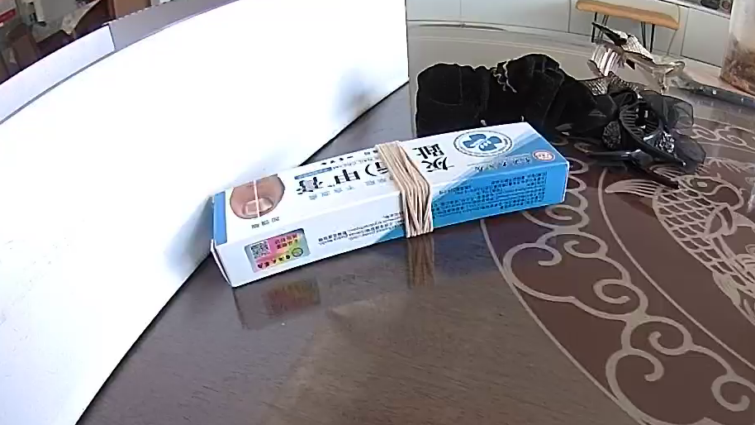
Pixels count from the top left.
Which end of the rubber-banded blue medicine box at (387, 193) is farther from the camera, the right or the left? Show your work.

Ends: right (567, 154); left (212, 252)
Axis, left to right (right, down, forward): [0.95, -0.27, 0.16]
Result: The right end

